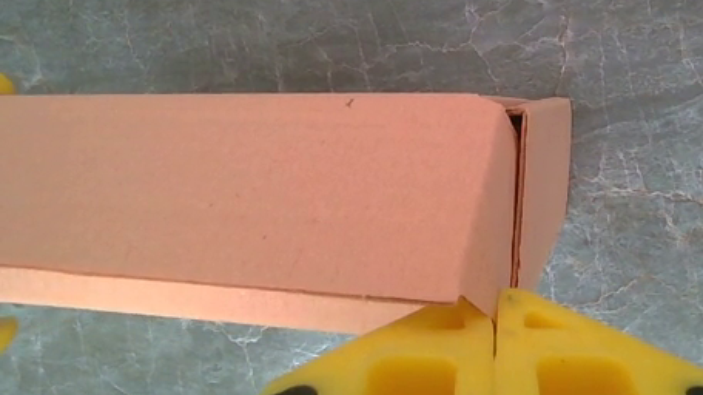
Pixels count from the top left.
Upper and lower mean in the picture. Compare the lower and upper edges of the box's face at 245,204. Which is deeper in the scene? Upper.
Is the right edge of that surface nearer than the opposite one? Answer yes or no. Yes.
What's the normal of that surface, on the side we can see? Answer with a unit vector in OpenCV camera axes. [-0.38, -0.55, -0.75]
